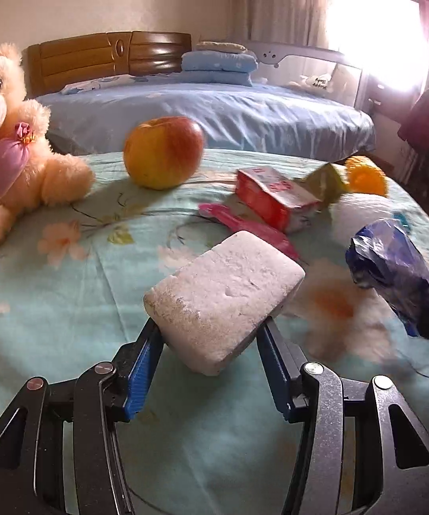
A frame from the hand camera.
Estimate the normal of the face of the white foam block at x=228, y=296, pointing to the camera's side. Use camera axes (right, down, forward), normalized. (0.11, -0.70, -0.71)
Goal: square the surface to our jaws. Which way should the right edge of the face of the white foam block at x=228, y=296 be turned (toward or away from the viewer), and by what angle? Turn it toward the viewer by 4°
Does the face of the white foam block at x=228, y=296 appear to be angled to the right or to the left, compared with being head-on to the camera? Right
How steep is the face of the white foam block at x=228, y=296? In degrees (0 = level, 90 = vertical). 2°
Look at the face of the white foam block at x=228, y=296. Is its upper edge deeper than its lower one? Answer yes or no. Yes
